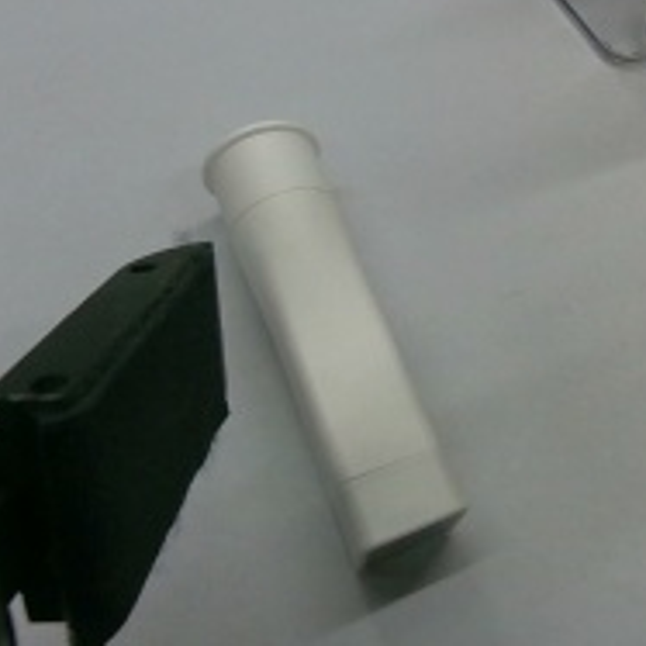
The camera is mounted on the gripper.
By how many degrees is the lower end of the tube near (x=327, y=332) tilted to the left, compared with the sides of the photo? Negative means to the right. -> -22
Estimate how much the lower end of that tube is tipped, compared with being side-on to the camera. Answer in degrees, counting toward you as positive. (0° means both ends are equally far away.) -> 26
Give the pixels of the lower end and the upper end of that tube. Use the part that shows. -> (x=414, y=544) and (x=244, y=128)
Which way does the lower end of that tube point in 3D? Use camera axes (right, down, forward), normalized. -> x=0.35, y=0.84, z=-0.42
